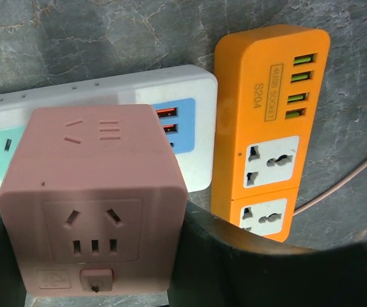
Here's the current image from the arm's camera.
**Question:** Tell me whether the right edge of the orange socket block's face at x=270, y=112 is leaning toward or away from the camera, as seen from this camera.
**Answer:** Away from the camera.

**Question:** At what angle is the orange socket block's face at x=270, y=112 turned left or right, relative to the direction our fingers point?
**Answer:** Right by 6 degrees.

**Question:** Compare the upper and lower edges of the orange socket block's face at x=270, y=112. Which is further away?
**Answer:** The lower edge.

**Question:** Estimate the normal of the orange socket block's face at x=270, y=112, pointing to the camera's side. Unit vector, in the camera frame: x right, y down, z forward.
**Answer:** [0.34, 0.46, -0.82]

